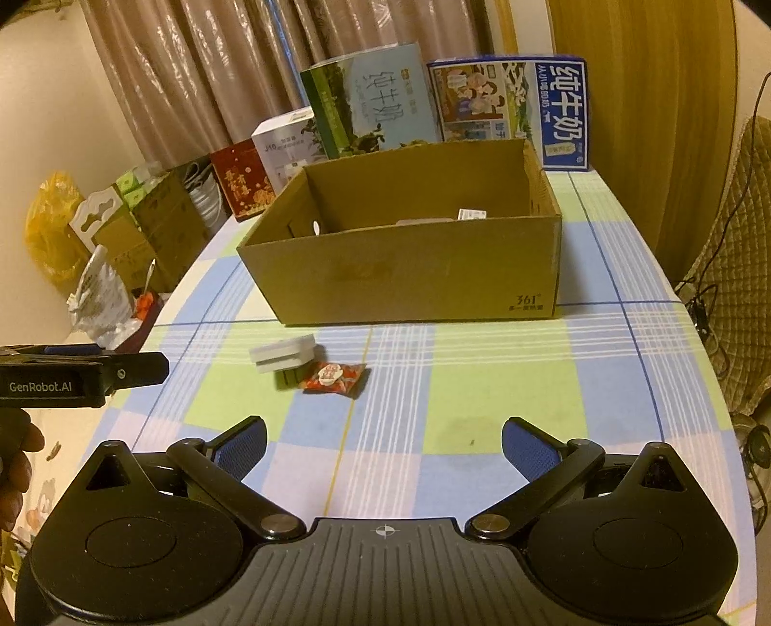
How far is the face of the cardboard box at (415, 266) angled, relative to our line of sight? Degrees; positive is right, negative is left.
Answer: -9
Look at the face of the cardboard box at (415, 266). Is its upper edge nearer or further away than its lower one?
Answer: Nearer
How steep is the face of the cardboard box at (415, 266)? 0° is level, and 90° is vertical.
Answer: 89 degrees
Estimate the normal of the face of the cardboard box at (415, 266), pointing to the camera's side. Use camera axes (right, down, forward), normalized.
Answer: x=-0.18, y=0.73, z=-0.66
